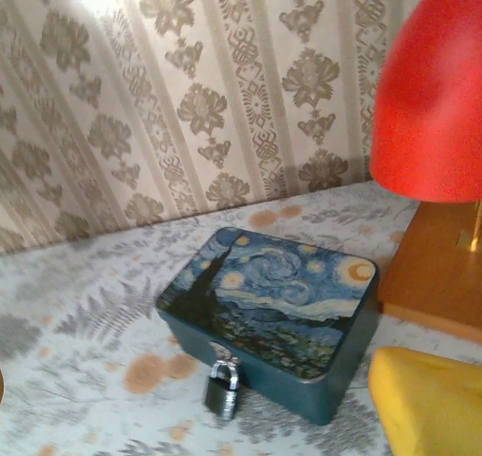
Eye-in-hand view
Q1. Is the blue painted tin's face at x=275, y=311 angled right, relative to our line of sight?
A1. no

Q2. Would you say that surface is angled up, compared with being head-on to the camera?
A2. yes

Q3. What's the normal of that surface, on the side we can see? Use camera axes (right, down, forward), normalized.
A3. x=-0.24, y=-0.75, z=-0.61

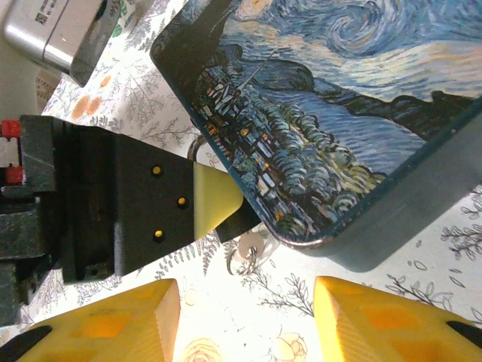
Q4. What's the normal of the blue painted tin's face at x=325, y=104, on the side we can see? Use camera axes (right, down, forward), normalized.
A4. x=-0.52, y=-0.33, z=-0.79

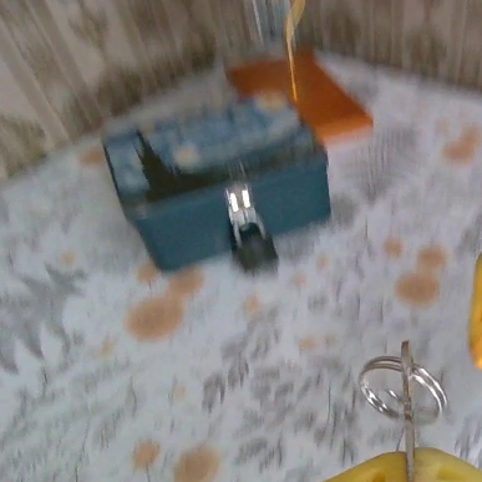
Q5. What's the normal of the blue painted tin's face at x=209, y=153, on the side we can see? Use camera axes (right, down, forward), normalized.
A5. x=-0.20, y=-0.72, z=-0.66

